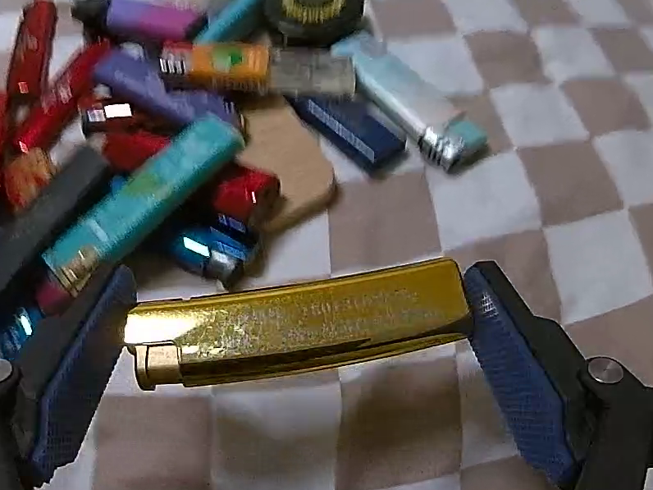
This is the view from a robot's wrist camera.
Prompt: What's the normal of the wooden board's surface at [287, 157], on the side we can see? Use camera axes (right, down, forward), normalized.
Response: x=-0.01, y=-0.43, z=-0.90

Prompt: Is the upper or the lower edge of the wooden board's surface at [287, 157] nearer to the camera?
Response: lower

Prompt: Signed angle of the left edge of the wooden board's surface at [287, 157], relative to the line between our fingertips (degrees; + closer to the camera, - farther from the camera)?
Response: -3

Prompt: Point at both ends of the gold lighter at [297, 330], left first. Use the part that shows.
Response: [125, 349] and [466, 296]

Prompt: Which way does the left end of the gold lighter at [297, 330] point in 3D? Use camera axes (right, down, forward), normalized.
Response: x=-0.98, y=0.15, z=-0.13

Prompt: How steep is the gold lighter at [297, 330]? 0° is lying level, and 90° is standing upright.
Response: 5°

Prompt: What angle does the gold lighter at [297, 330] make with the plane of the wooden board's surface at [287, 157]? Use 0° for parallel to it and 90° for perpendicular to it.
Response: 4°

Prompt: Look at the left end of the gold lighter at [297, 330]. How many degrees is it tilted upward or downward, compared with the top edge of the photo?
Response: 9° down

